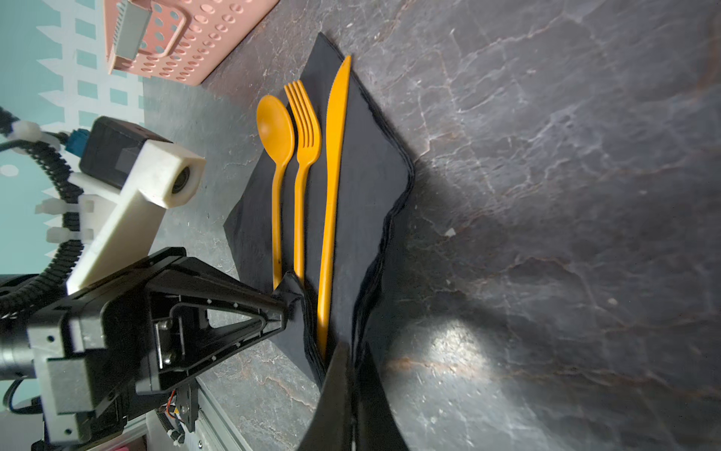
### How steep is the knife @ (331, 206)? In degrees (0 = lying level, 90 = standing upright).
1 degree

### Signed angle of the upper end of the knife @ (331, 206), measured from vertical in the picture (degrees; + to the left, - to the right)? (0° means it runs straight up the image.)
-4

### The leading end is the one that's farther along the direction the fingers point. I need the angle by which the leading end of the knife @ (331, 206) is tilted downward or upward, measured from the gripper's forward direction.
up by 68 degrees

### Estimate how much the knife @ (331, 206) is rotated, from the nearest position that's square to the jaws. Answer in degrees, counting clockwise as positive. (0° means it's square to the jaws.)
5

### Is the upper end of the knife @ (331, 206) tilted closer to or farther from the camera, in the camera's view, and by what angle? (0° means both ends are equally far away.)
closer by 4 degrees

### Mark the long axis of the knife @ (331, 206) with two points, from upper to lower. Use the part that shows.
(341, 54) and (321, 353)

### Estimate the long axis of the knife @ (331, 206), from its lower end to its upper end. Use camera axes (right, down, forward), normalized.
(0.08, -0.99, -0.11)

